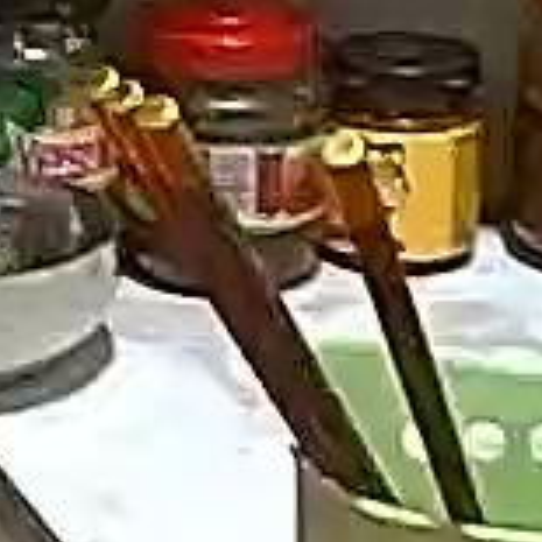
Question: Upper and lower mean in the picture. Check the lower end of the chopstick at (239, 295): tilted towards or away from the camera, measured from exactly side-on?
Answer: Away from the camera

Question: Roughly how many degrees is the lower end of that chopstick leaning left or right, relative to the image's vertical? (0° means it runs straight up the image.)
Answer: 31 degrees right

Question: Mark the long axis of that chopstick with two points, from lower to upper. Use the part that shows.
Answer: (366, 505) and (113, 84)

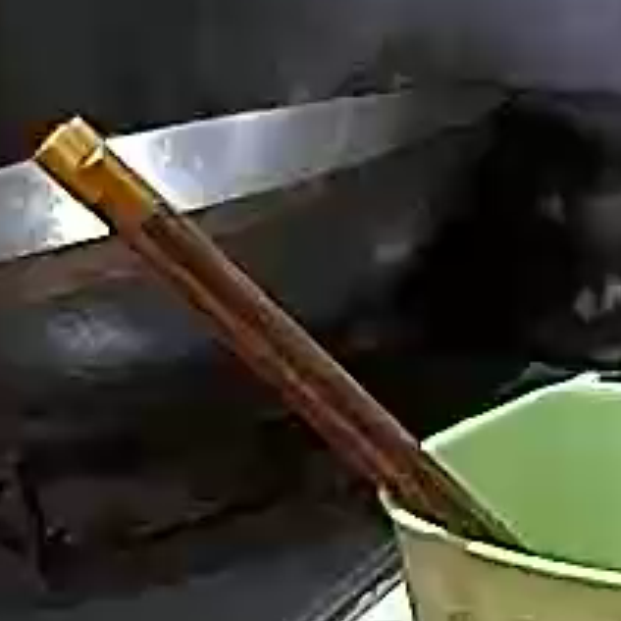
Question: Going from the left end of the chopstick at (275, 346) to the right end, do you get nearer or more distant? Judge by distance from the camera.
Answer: More distant

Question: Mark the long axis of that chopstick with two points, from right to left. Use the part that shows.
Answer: (500, 565) and (51, 130)

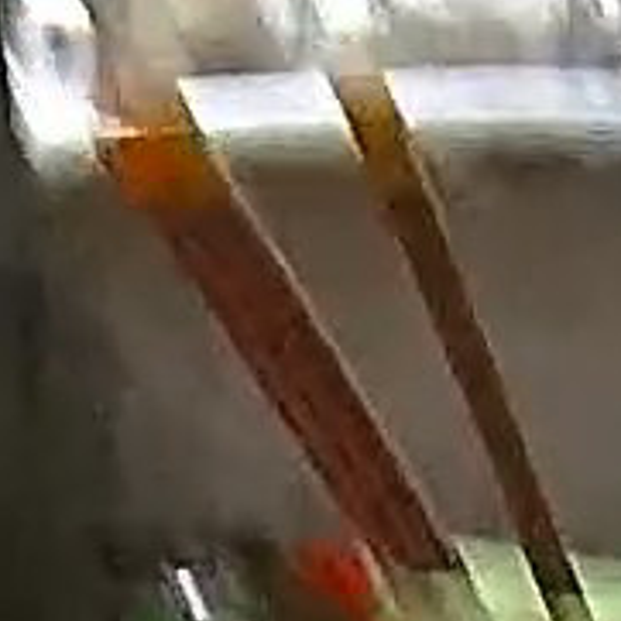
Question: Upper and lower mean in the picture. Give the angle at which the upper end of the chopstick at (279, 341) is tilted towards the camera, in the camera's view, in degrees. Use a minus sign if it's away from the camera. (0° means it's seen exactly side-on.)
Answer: 26

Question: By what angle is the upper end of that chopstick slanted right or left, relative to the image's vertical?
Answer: 32 degrees left

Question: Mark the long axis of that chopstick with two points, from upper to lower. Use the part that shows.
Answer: (127, 109) and (425, 580)

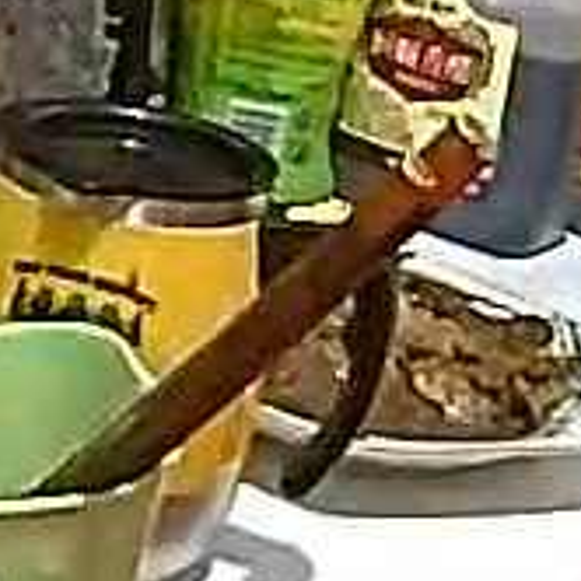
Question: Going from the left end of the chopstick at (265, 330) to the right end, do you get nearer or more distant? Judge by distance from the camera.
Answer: Nearer

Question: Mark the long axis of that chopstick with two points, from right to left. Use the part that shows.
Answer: (472, 139) and (52, 514)

